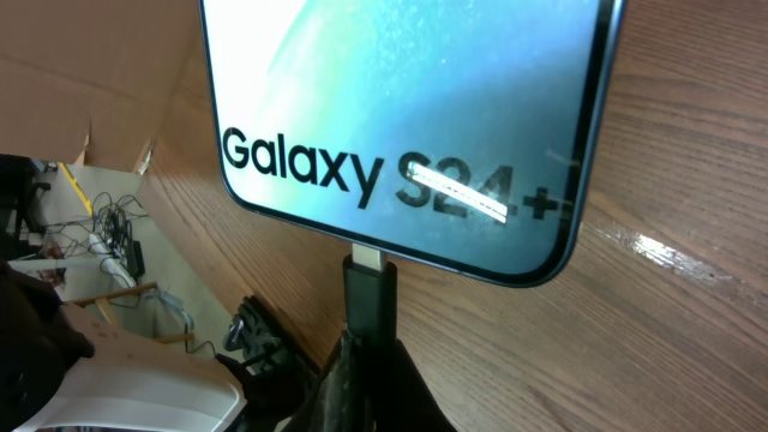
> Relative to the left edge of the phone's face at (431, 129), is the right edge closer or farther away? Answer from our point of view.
Closer.
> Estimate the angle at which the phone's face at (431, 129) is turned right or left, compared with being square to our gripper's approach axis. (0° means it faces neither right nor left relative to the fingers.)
Left by 25°.
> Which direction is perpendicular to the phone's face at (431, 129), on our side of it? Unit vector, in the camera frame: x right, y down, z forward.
x=-0.42, y=0.29, z=-0.86
